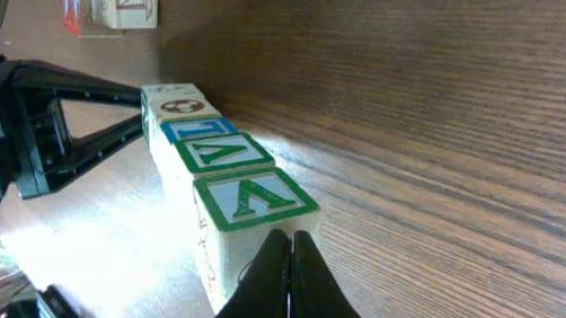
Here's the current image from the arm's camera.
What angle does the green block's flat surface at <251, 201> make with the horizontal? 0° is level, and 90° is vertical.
90 deg
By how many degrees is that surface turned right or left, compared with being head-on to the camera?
3 deg right
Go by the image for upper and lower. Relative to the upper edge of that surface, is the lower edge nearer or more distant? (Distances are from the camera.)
nearer
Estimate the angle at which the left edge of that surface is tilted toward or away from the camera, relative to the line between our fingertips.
4 deg toward
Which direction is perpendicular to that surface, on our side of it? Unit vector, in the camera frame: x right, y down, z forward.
x=0.06, y=-0.91, z=-0.42
